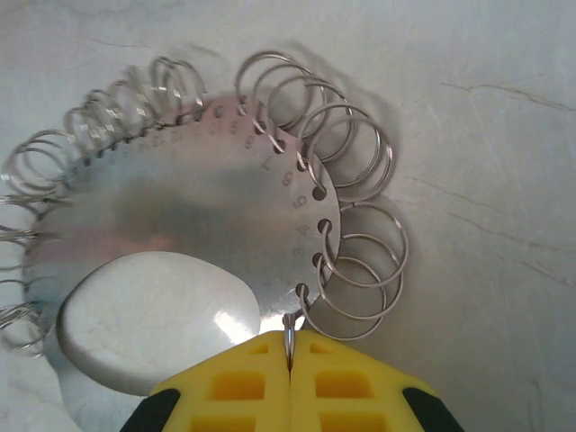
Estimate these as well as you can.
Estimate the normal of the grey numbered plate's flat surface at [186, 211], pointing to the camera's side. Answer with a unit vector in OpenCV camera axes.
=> x=-0.45, y=0.01, z=-0.89
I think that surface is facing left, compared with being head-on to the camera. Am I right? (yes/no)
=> yes
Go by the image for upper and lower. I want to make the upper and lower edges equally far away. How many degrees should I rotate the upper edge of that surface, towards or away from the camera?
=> 0°
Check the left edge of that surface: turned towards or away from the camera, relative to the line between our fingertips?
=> away from the camera
